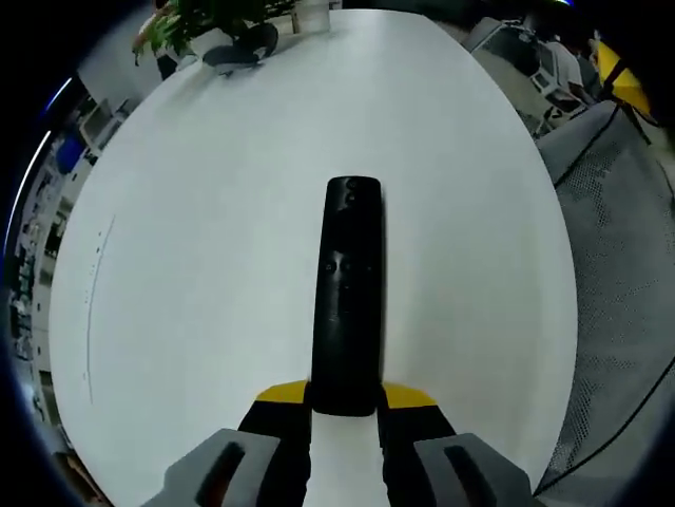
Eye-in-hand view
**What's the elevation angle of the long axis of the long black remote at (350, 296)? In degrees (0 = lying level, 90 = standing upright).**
1 degree

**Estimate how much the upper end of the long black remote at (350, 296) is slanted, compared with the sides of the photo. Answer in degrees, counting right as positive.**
4

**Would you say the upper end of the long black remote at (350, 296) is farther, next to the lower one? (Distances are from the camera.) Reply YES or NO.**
YES

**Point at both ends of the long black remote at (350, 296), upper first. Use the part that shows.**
(358, 176) and (341, 415)

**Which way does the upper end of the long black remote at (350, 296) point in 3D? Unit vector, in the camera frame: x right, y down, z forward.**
[0.09, -0.93, 0.35]

